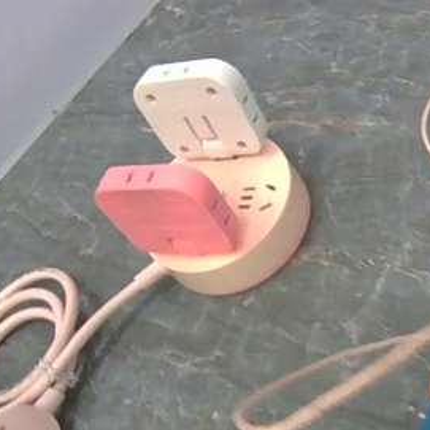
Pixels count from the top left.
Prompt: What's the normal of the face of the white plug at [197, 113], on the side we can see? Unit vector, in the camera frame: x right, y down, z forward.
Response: (-0.35, 0.72, -0.60)

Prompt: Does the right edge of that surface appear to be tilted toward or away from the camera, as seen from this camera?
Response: toward

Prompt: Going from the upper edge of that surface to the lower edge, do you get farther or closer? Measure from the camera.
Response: farther

